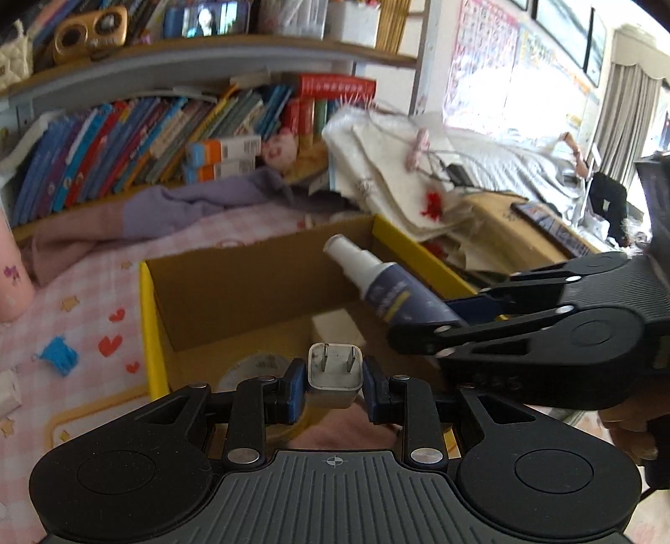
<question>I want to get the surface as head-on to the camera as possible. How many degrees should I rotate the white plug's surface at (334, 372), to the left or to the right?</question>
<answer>Turn it 4° left.</answer>
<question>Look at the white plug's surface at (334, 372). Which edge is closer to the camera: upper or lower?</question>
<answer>Lower.</answer>
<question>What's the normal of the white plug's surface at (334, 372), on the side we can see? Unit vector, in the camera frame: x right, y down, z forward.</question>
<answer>[0.07, -0.62, -0.78]</answer>
